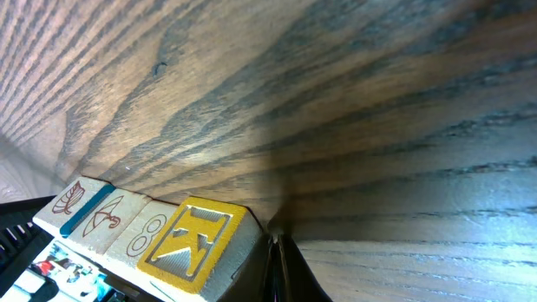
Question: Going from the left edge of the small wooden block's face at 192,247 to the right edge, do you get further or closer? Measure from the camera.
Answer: Closer

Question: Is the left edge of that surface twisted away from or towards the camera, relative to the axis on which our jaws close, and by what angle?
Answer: 22° away from the camera

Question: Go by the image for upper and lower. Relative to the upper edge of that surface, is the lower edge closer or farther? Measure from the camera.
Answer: Closer

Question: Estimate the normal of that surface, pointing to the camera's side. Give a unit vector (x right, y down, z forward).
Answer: (-0.39, -0.71, -0.59)

